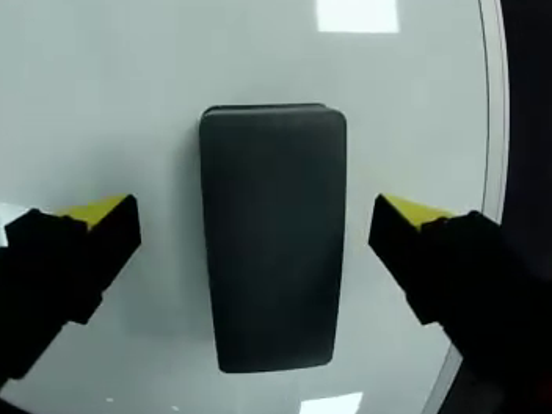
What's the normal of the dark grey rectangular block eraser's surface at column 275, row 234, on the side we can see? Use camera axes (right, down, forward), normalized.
(0.12, 0.33, -0.94)
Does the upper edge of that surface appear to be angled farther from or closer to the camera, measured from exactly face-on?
Closer
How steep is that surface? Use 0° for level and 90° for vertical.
2°
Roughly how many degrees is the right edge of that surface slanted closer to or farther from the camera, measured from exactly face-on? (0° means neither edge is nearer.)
7° farther
